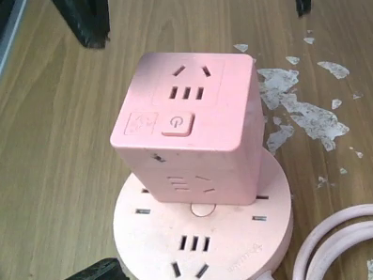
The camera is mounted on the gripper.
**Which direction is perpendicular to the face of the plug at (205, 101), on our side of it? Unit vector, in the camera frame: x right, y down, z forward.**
x=-0.25, y=-0.55, z=-0.80

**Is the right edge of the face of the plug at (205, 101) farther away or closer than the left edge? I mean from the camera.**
Closer.

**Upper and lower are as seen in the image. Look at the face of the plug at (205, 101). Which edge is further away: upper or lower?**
Upper.

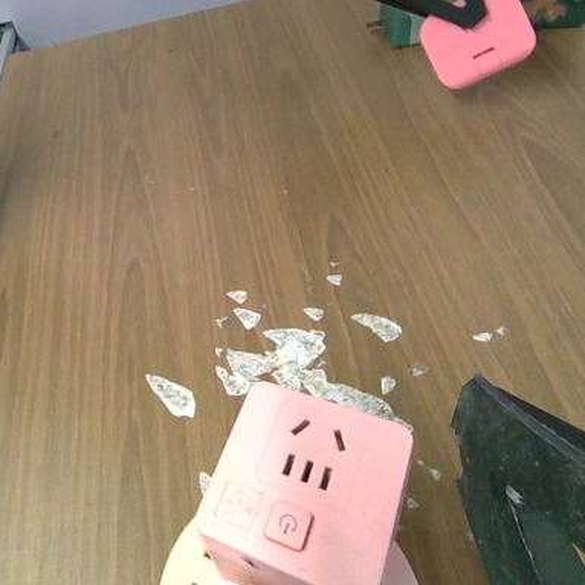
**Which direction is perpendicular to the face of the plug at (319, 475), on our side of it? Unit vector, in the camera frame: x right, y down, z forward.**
x=-0.05, y=-0.61, z=-0.79

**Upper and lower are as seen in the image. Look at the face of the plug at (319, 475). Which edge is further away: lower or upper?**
Upper.

